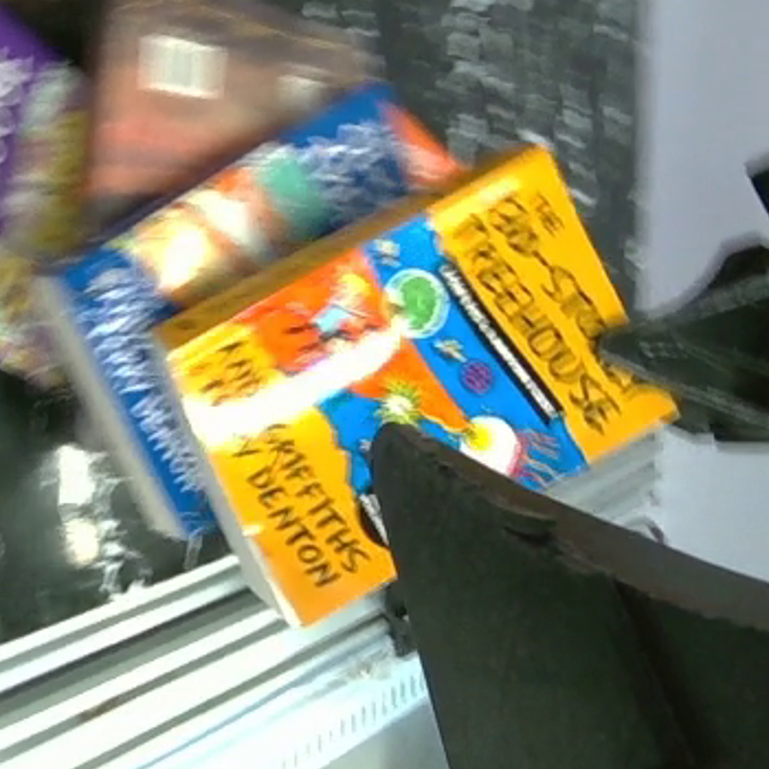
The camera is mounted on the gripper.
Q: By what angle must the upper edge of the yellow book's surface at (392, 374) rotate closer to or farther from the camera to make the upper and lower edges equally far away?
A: Turn it 1 deg closer to the camera.
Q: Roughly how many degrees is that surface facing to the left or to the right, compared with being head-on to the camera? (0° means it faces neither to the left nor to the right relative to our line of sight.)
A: 28 deg to the right.
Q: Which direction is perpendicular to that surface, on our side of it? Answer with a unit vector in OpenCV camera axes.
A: (0.46, 0.00, -0.89)
